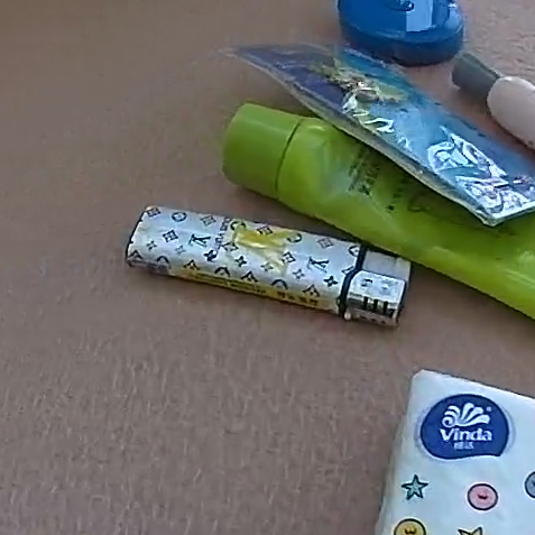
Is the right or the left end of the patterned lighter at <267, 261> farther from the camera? The left end
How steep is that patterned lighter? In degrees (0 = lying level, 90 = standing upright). 1 deg
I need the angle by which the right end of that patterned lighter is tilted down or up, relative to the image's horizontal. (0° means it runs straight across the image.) 13 deg down
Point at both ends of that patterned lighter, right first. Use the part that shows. <404, 298> and <128, 232>
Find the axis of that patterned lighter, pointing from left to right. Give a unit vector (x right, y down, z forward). (0.95, 0.21, -0.24)
